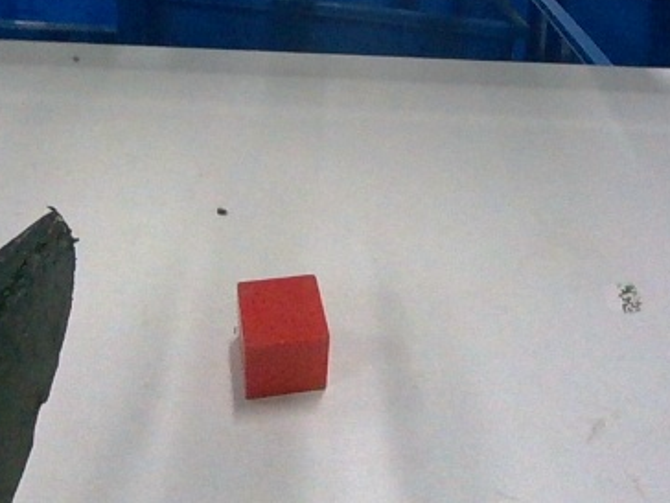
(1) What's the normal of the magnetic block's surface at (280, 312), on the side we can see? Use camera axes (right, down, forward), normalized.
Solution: x=0.05, y=-0.72, z=-0.69
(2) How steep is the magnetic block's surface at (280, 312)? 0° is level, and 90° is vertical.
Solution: 1 degree
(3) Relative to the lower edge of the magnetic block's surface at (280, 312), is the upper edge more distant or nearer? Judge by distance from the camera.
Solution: more distant
